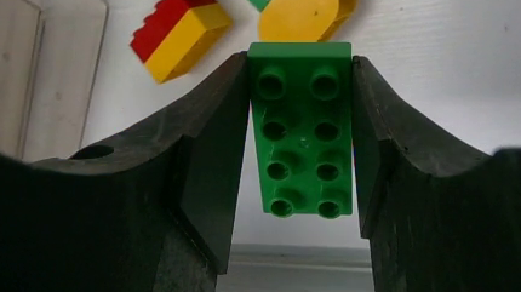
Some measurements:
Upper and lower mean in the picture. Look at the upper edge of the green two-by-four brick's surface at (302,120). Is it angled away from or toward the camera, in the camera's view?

toward the camera

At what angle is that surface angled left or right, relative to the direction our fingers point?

4° left

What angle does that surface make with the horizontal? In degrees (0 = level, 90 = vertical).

24°

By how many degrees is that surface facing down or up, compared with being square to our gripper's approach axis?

28° up

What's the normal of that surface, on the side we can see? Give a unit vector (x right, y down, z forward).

x=-0.17, y=0.61, z=-0.77

